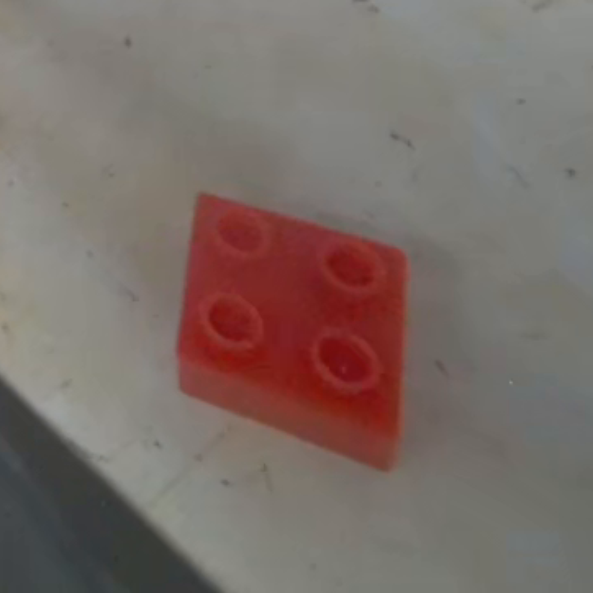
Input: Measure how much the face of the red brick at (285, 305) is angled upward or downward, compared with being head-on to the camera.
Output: 17 degrees up
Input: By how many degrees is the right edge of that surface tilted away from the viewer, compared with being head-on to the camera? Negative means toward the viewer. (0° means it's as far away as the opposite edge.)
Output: 5
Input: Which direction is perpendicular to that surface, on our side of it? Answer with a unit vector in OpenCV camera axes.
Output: x=0.09, y=-0.30, z=-0.95
